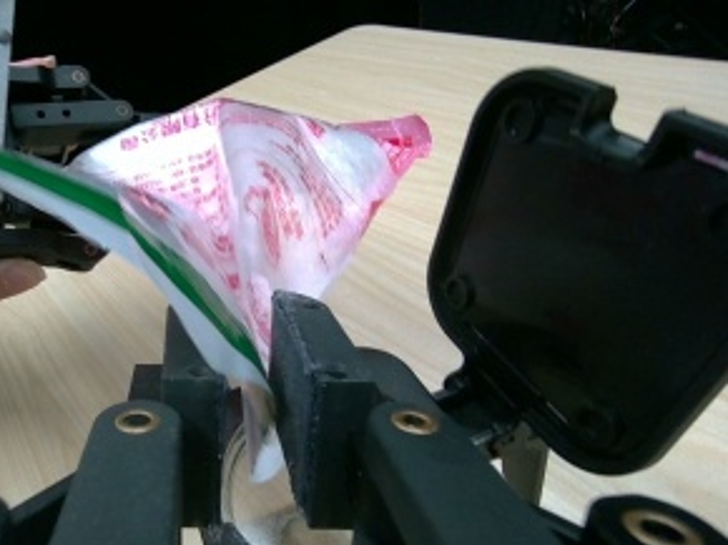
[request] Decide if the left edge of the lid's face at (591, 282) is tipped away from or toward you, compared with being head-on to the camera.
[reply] Away
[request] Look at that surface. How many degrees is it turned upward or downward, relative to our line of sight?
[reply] 12° down
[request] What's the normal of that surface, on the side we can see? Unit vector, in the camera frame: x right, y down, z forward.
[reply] [-0.88, 0.14, -0.45]
